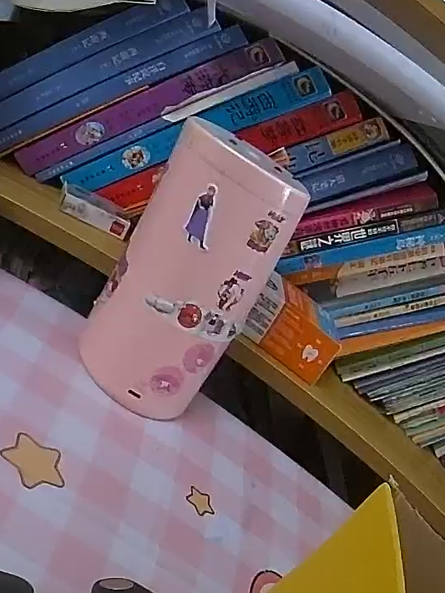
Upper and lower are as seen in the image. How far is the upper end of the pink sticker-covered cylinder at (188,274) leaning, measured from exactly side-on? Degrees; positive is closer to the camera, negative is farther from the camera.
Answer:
19
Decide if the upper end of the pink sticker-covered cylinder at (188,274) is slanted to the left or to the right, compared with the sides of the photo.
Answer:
To the right.
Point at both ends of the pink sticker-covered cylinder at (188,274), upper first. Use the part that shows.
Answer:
(252,146) and (114,398)
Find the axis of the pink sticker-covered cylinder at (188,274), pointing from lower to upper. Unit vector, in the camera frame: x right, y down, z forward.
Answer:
x=0.53, y=-0.79, z=-0.30
